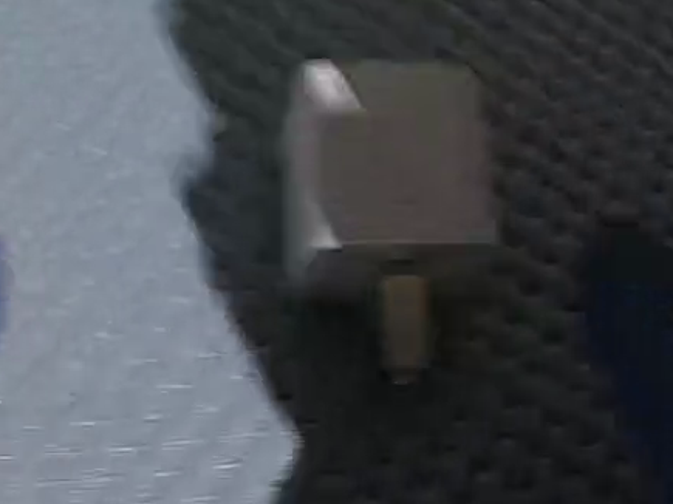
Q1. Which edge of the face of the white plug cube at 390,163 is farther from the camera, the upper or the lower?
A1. Upper.

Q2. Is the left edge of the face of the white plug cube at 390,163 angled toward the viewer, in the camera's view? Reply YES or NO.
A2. YES

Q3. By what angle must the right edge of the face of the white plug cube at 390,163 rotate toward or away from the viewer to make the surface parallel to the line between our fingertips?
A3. Turn it toward the viewer by 3 degrees.

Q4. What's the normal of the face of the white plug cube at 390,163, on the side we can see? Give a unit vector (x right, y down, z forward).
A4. x=0.12, y=-0.35, z=-0.93

